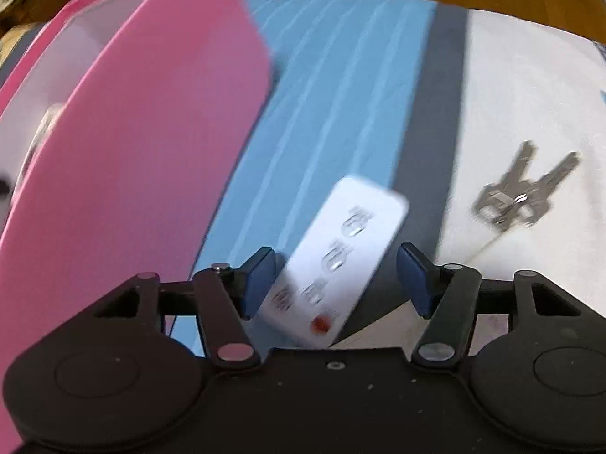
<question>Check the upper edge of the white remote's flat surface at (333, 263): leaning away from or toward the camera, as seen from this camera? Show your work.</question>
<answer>Normal (right, down, forward): (-0.28, -0.34, -0.90)
Result: Away.</answer>
